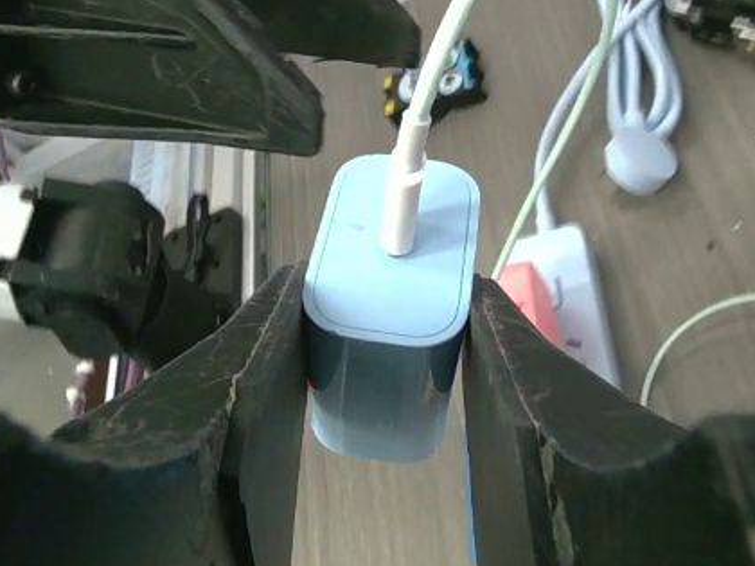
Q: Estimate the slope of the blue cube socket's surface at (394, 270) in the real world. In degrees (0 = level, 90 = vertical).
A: 27 degrees
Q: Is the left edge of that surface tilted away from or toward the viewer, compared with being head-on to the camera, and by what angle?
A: 1 degree away
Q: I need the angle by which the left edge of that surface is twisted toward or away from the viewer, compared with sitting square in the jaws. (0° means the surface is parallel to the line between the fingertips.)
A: 1 degree away
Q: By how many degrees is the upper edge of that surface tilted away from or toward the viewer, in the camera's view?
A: 30 degrees away
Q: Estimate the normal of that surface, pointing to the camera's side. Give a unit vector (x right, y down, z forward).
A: [-0.03, -0.49, -0.87]
